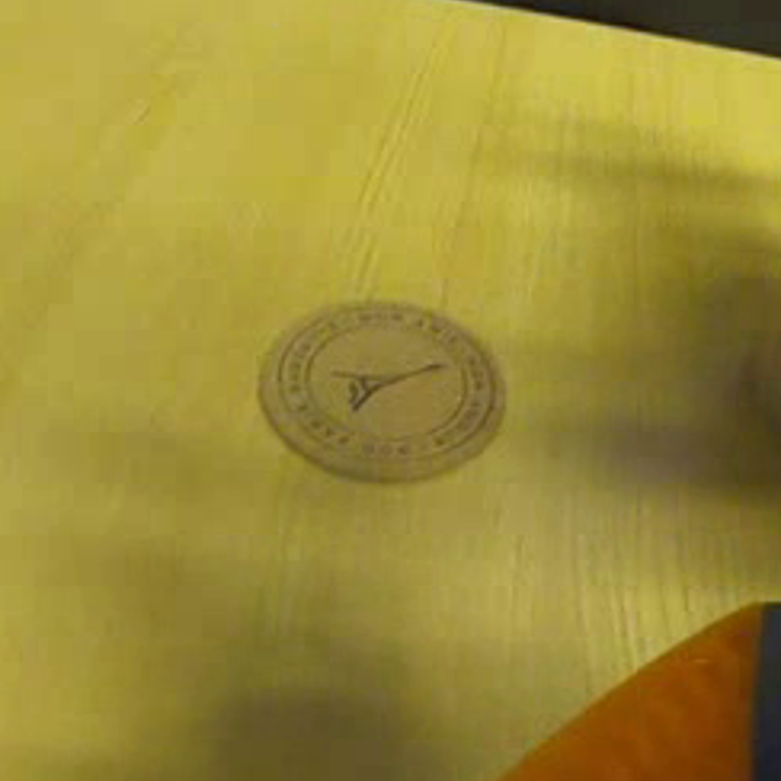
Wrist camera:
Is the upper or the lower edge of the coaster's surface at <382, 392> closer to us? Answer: lower
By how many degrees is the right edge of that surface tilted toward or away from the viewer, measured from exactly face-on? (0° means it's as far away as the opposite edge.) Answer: 3° away
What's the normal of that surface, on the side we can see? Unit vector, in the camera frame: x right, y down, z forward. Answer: x=0.04, y=-0.64, z=-0.77
